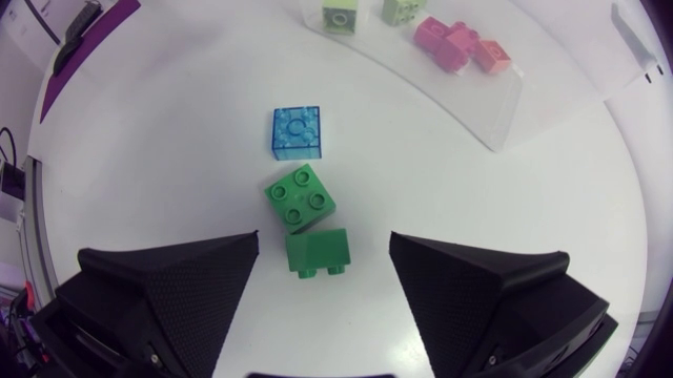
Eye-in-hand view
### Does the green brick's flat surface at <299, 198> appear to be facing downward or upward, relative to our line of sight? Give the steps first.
Normal (right, down, forward): x=0.01, y=-0.25, z=-0.97
Result: Up

